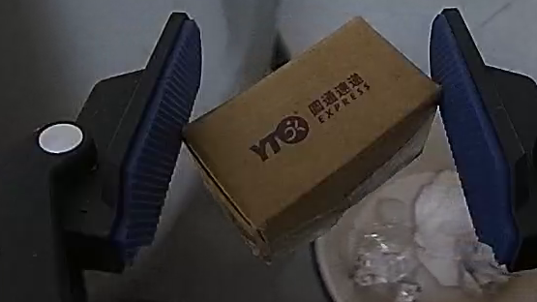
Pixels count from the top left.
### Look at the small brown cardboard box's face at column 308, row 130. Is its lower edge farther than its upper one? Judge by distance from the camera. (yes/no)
No.

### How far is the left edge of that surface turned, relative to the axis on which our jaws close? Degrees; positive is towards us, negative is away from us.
-2

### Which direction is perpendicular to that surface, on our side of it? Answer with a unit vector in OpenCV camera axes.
(-0.08, -0.35, -0.93)

